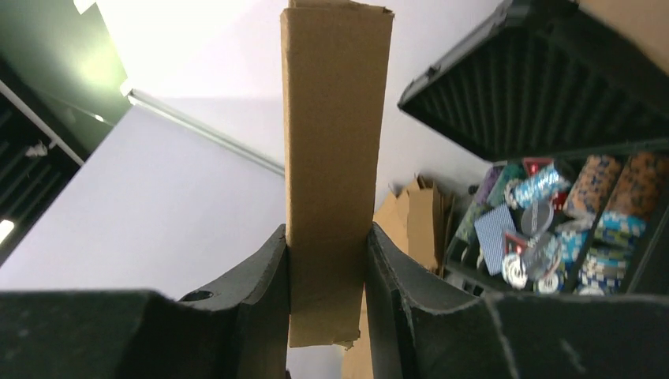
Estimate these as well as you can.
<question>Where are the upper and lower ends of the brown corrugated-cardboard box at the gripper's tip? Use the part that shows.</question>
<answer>x=337, y=0 and x=327, y=347</answer>
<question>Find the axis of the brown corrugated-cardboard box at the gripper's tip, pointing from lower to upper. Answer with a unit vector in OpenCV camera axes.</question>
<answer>x=0.03, y=-0.91, z=-0.42</answer>
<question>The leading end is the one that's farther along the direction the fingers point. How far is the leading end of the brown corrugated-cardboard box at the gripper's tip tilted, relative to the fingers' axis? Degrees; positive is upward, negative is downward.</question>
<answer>64</answer>
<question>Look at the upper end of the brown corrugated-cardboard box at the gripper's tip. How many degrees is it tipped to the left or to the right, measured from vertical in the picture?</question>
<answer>Right by 2°.</answer>
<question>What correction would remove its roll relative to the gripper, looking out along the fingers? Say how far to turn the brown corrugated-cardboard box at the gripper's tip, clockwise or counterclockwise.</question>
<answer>Turn it CCW by 2°.</answer>
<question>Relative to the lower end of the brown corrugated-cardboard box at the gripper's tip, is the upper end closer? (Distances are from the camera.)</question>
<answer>Yep.</answer>
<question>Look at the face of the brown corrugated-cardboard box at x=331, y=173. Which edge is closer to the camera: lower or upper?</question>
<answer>Upper.</answer>
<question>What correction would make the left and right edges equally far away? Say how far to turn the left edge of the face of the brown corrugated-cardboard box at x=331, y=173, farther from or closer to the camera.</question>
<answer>Turn it farther from the camera by 10°.</answer>
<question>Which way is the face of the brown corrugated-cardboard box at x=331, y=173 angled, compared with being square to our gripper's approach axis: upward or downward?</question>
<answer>Up.</answer>
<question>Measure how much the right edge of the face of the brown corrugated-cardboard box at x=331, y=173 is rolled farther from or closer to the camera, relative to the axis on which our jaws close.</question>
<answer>Farther by 10°.</answer>
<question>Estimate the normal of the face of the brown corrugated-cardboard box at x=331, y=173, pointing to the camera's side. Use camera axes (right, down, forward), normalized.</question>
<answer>x=0.18, y=0.42, z=-0.89</answer>
